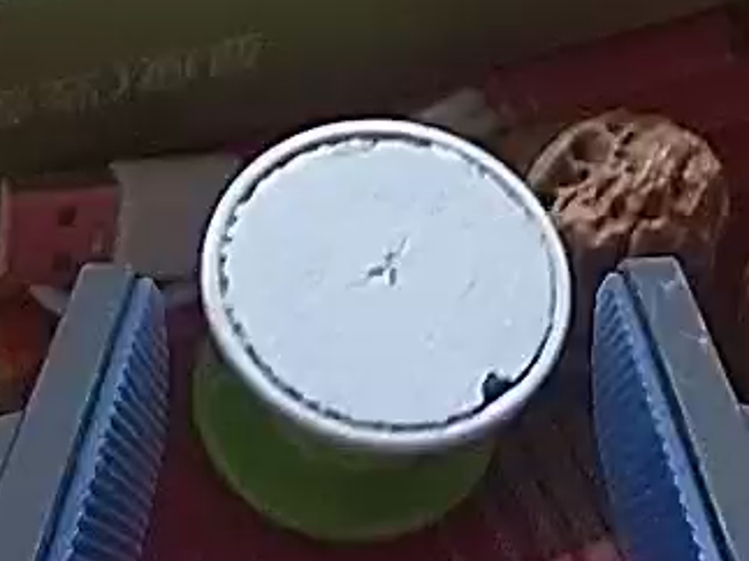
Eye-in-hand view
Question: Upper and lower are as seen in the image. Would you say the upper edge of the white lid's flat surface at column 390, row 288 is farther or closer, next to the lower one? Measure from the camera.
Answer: farther

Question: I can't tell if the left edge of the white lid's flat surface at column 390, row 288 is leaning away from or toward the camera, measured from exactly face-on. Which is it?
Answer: toward the camera

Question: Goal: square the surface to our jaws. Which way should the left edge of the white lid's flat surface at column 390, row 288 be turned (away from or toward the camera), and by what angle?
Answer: turn it away from the camera by 7°

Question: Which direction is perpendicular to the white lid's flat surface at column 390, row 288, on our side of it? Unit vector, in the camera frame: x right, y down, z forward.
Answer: [0.13, -0.46, -0.88]

